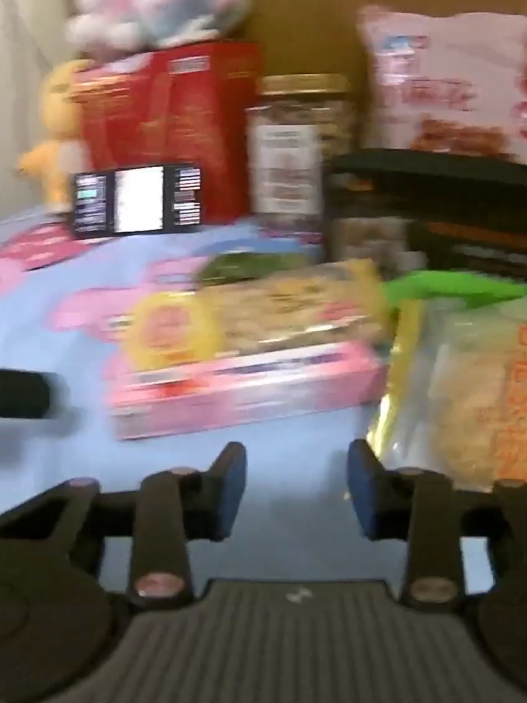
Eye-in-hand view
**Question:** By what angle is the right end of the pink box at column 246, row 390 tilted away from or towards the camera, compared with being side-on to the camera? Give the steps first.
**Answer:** Ends: right column 383, row 365; left column 109, row 412
Axis, left to right (right, down, forward): [0.98, -0.16, 0.09]
Result: Away by 3 degrees.

